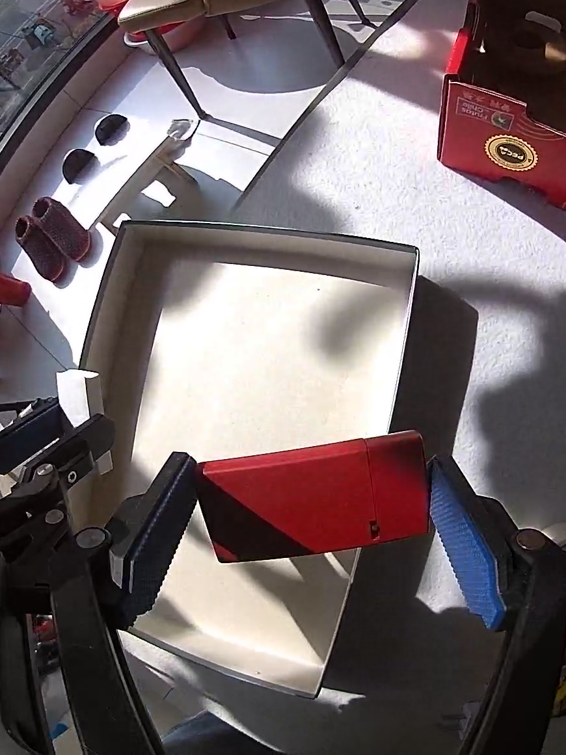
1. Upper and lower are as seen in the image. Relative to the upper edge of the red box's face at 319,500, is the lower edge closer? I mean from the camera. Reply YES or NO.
NO
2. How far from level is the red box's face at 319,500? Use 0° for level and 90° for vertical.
13 deg
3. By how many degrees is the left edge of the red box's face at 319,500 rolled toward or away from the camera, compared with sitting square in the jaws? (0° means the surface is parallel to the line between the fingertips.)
0 deg
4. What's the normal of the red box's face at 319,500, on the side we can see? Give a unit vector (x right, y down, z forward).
x=-0.07, y=0.08, z=-0.99
